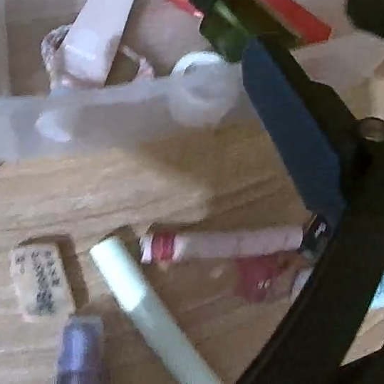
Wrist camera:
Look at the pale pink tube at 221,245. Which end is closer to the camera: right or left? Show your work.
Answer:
Ends: right 303,236; left 139,247
Axis, left to right (right, down, forward): (0.95, 0.03, 0.31)
Result: The left end
